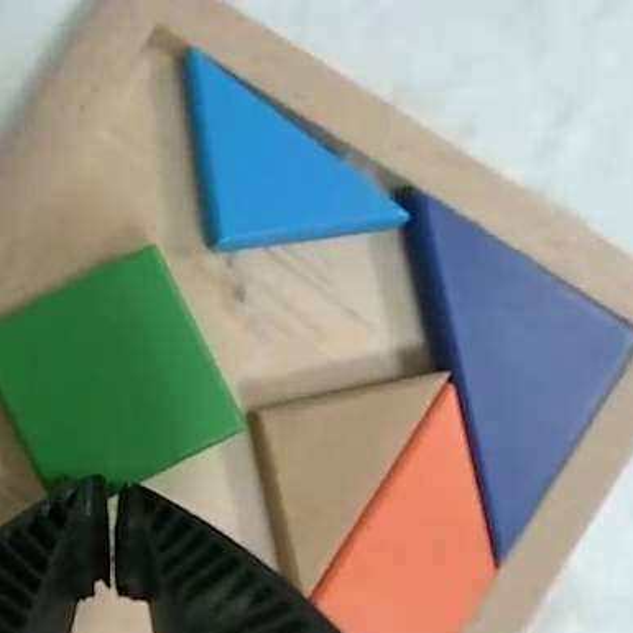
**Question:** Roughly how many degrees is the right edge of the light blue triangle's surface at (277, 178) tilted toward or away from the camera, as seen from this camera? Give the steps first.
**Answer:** Normal (right, down, forward): [0.29, -0.11, -0.95]
Result: 14 degrees away from the camera

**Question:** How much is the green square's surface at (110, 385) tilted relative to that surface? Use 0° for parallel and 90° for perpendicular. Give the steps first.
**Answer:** Normal (right, down, forward): [0.26, -0.09, -0.96]
Other normal: [0.29, -0.11, -0.95]
Result: 2 degrees

